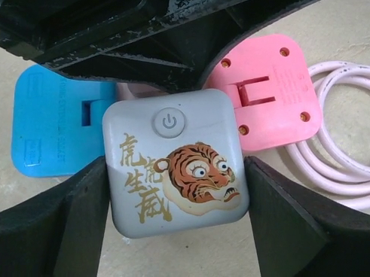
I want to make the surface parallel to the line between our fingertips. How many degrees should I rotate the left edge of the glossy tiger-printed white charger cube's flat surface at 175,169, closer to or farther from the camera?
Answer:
Turn it farther from the camera by 2 degrees
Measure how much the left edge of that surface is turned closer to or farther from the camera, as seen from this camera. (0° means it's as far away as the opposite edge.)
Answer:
Closer by 1 degree
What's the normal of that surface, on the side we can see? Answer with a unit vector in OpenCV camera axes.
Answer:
x=0.04, y=-0.09, z=-0.99
